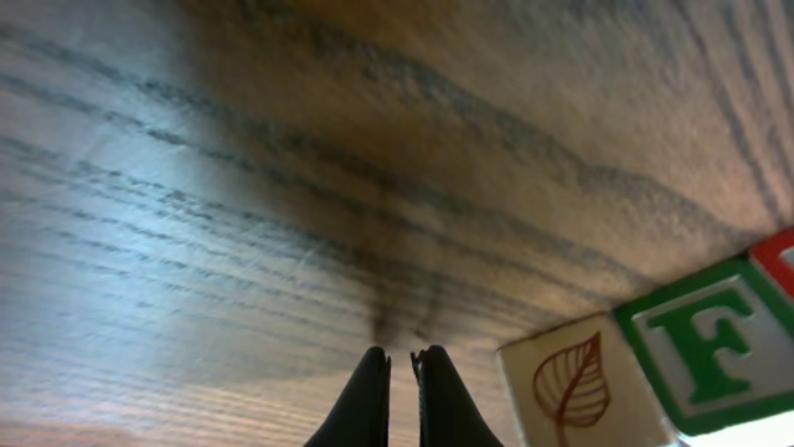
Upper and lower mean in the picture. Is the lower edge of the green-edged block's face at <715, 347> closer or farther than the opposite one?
closer

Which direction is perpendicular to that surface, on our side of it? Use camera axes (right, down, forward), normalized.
[-0.65, -0.49, -0.58]

